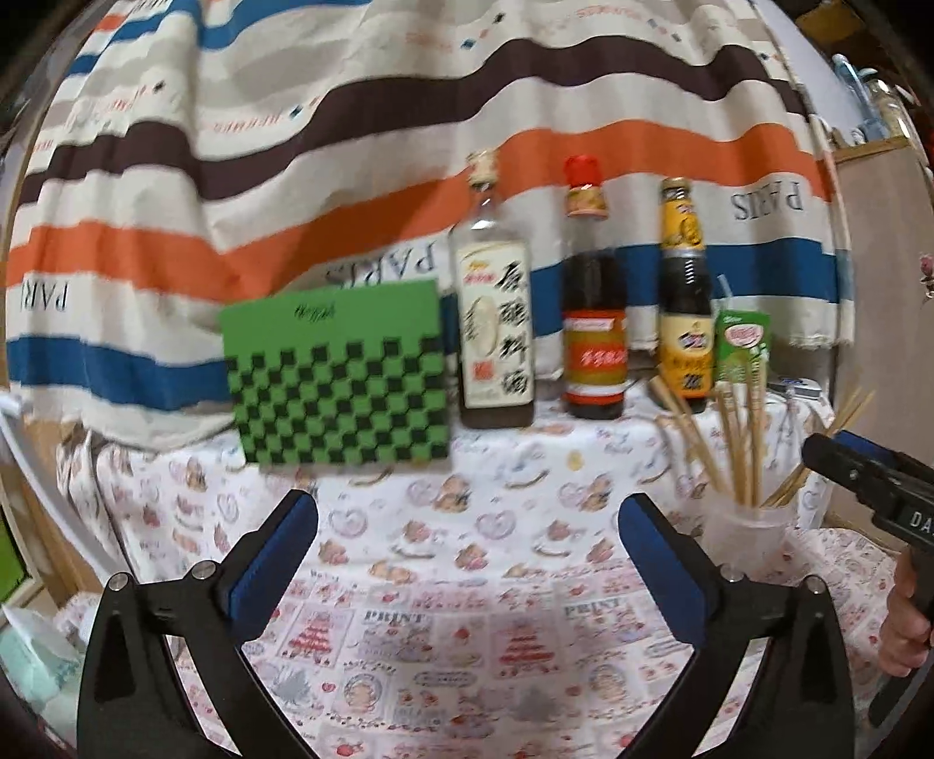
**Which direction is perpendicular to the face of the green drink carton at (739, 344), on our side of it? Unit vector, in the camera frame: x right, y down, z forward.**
[-0.67, 0.18, -0.72]

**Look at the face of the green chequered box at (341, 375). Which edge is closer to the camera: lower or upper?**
the upper edge

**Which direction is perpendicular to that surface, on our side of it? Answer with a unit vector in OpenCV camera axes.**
[0.07, 0.22, -0.97]

